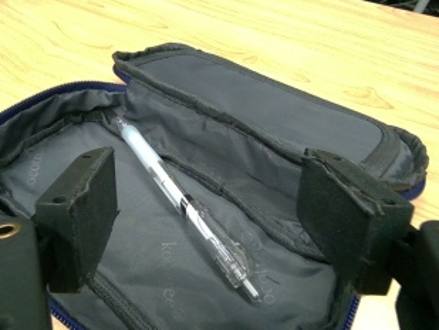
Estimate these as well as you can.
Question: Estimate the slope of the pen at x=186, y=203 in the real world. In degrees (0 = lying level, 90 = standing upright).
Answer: 1°.

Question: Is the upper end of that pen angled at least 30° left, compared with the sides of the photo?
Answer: Yes.

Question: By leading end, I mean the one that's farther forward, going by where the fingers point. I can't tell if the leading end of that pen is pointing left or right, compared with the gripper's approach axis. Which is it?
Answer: Left.

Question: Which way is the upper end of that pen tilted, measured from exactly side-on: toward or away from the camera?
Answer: Away.

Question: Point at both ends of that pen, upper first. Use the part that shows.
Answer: x=114, y=117 and x=264, y=297

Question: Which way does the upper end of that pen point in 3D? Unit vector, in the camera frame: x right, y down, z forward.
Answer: x=-0.64, y=-0.64, z=0.42

